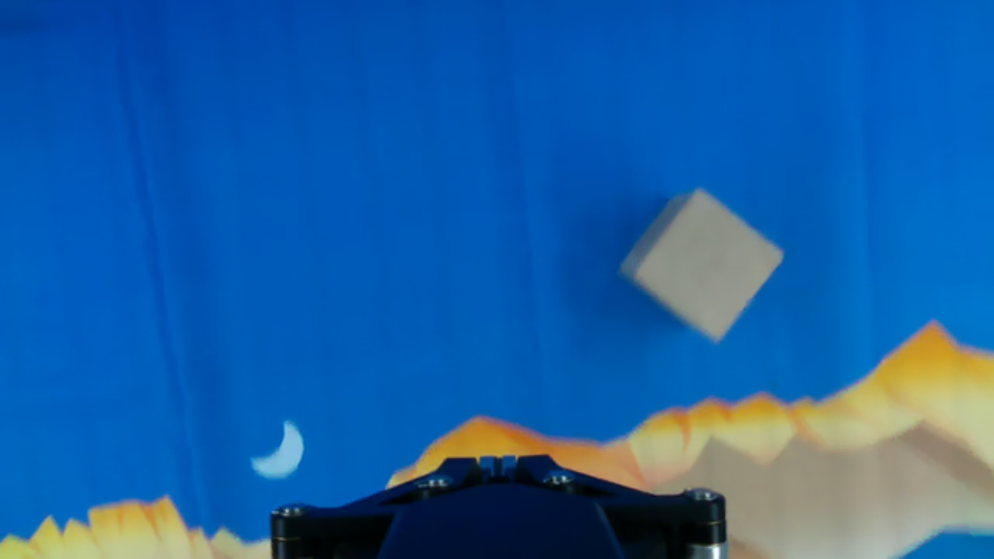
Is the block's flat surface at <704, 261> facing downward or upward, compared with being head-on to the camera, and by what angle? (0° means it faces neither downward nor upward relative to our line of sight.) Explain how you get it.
Normal (right, down, forward): [-0.05, 0.05, -1.00]
Result: down by 1°
